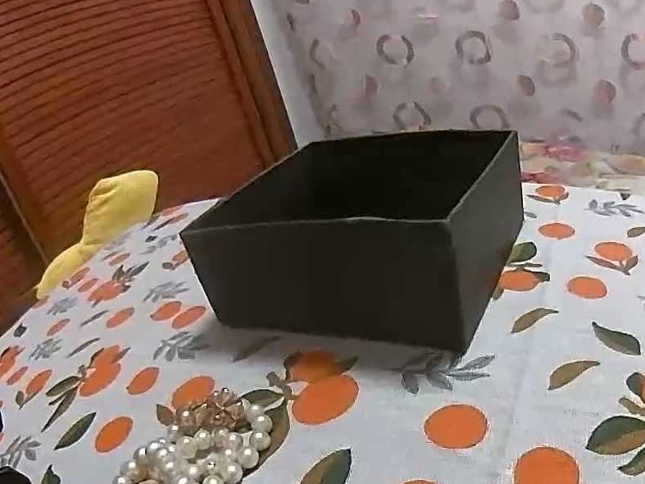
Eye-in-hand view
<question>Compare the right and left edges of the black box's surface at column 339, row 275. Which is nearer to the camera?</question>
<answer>Right</answer>
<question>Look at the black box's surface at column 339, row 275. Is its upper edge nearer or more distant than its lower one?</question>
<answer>Nearer</answer>
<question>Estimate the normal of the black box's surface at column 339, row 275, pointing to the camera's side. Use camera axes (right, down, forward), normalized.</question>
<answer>[-0.46, 0.50, -0.73]</answer>
